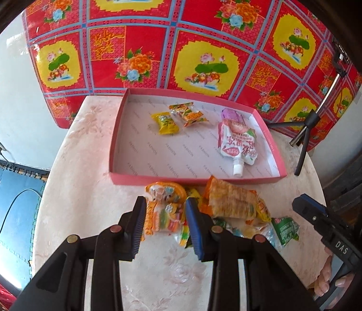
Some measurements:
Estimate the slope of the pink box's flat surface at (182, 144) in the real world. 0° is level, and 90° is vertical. 0°
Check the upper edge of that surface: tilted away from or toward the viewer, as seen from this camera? away
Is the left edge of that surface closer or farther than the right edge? closer
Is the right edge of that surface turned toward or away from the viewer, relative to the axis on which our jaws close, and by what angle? away by 8°
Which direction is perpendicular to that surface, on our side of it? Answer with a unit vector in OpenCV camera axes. x=0.25, y=-0.53, z=-0.81
